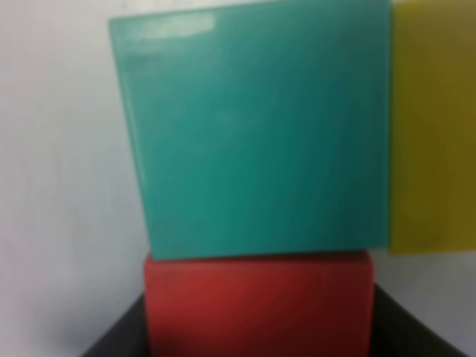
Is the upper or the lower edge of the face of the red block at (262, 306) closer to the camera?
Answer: the upper edge
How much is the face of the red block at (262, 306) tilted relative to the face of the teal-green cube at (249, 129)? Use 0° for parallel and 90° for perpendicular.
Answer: 1 degree
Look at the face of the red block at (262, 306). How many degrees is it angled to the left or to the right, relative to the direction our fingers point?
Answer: to the left by 2 degrees
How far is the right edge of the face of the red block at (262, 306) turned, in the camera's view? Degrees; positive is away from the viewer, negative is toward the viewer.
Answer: 3
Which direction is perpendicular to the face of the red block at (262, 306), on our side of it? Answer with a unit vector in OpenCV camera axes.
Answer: x=-0.01, y=0.33, z=-0.94
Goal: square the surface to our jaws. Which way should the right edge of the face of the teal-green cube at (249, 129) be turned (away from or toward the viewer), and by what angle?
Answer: turn it away from the viewer by 1 degree
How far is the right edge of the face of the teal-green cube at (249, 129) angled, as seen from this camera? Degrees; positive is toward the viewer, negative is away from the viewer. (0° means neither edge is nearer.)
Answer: -2
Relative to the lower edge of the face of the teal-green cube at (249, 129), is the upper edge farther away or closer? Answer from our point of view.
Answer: closer
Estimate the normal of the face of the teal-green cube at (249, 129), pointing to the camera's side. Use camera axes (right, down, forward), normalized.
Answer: x=0.02, y=0.33, z=-0.94
